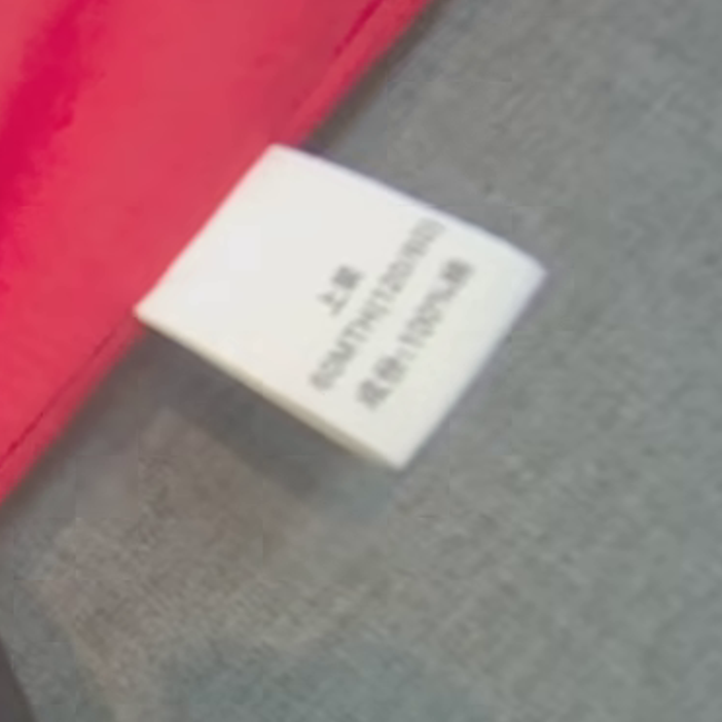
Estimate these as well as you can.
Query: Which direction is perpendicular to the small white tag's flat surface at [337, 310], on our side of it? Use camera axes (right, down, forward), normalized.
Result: [0.01, -0.37, -0.93]
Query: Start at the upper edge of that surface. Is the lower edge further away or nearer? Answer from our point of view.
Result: Nearer.
